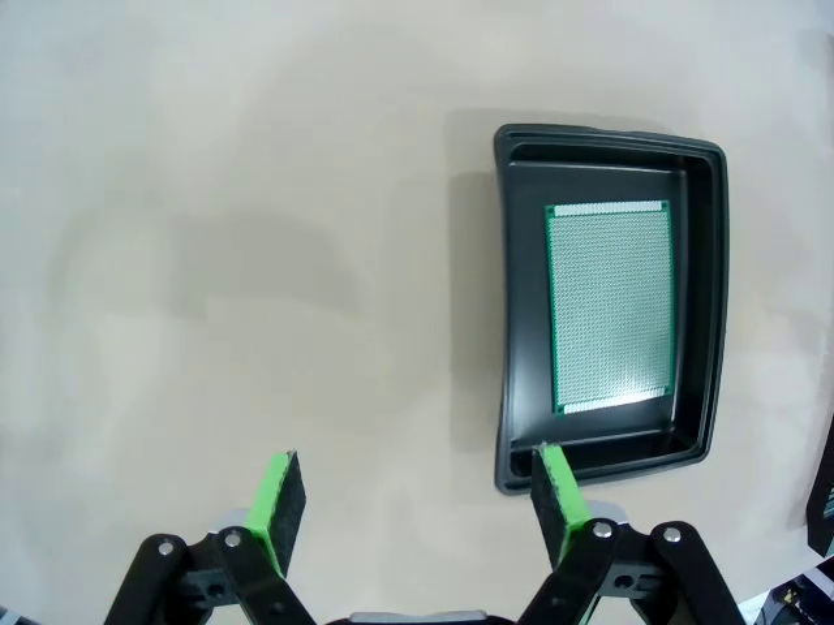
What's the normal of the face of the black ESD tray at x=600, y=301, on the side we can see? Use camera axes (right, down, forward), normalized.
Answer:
x=0.06, y=0.16, z=-0.99
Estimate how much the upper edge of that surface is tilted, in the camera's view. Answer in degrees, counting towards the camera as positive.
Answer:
9
